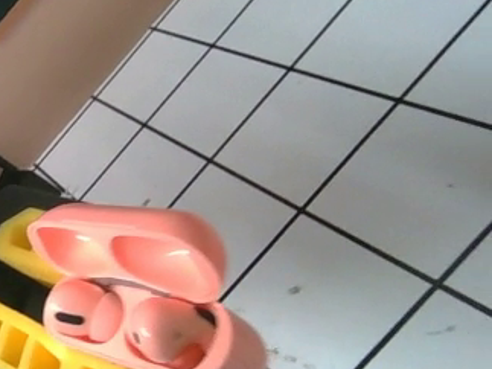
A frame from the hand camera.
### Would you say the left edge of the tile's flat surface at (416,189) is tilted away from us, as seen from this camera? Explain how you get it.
Normal (right, down, forward): (-0.43, -0.53, -0.73)
Result: yes

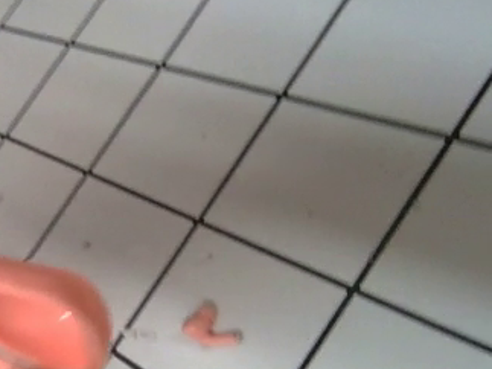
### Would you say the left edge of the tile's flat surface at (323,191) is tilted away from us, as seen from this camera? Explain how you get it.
Normal (right, down, forward): (-0.24, -0.49, -0.84)
Result: yes

